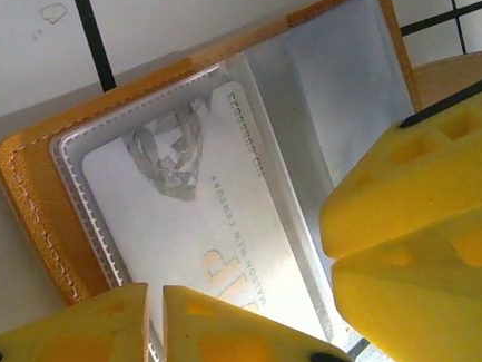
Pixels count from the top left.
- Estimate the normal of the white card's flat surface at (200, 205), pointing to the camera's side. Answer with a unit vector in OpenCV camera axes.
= [0.70, -0.01, -0.72]
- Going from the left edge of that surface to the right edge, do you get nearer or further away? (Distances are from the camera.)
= Further away.
